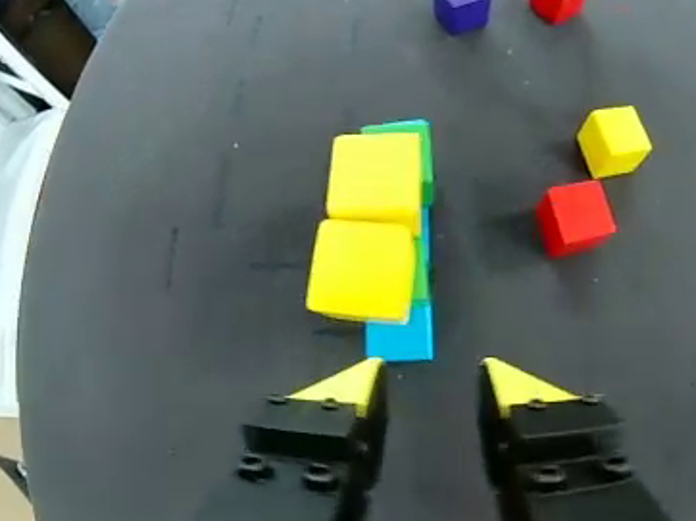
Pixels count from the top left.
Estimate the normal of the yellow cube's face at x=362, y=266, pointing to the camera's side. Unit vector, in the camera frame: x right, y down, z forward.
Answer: (-0.20, -0.20, -0.96)
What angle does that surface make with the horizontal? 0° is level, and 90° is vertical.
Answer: 1 degree.
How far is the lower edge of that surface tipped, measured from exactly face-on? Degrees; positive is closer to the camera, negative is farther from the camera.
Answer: 11
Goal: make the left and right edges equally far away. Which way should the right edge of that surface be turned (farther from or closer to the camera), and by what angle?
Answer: Turn it farther from the camera by 10 degrees.
